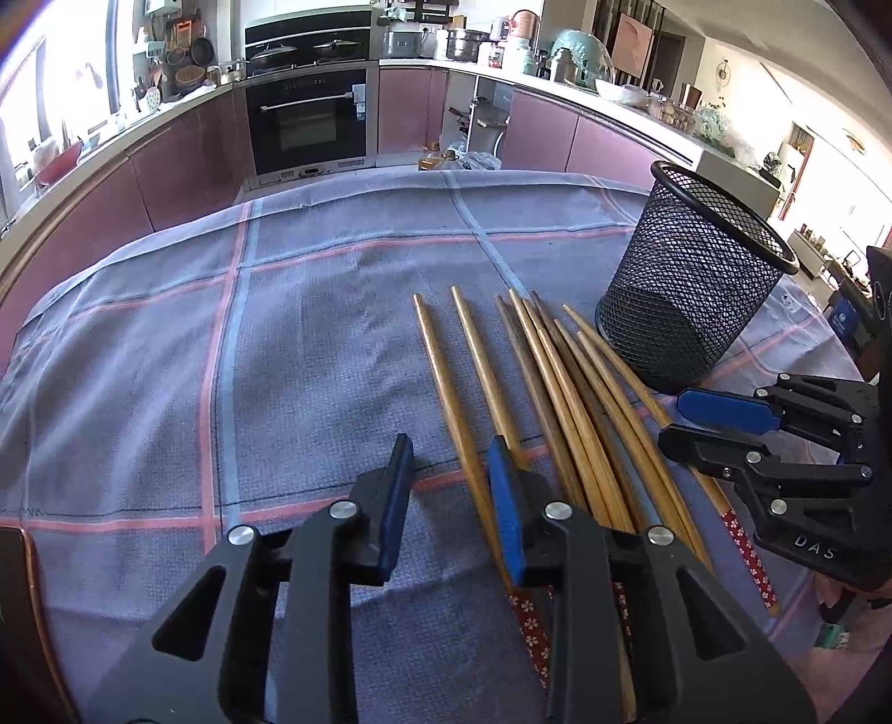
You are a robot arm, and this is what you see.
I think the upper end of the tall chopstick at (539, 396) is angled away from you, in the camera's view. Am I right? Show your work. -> Ends: upper (498, 295); lower (574, 498)
Axis, lower to upper (right, down, forward): [-0.17, -0.77, 0.61]
Result: yes
